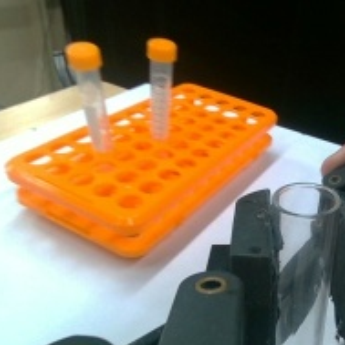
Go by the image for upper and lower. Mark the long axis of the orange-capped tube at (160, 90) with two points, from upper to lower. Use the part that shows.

(162, 38) and (159, 139)

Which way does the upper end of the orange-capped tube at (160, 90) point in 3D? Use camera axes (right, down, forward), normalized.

(0.05, -0.81, -0.59)

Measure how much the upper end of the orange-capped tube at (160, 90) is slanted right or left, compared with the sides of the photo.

right by 2 degrees

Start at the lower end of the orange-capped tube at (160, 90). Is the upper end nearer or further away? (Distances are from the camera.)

nearer

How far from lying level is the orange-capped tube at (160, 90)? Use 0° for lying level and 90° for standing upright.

85 degrees

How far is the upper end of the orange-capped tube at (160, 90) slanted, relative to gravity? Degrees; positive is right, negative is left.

3

